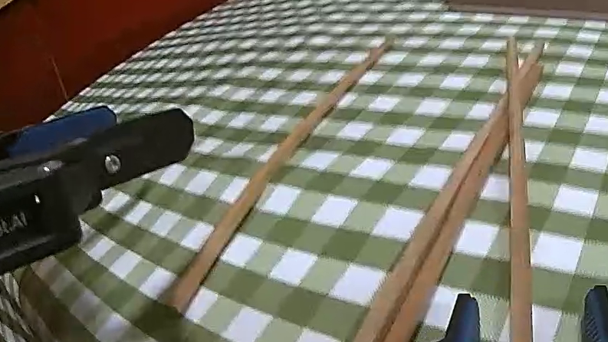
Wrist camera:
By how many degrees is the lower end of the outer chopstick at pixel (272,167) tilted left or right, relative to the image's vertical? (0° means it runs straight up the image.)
39° left
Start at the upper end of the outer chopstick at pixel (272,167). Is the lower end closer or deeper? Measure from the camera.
closer
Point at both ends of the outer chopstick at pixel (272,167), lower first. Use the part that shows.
(172,306) and (389,39)
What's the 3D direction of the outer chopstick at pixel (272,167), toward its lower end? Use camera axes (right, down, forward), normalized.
[-0.46, 0.59, -0.66]
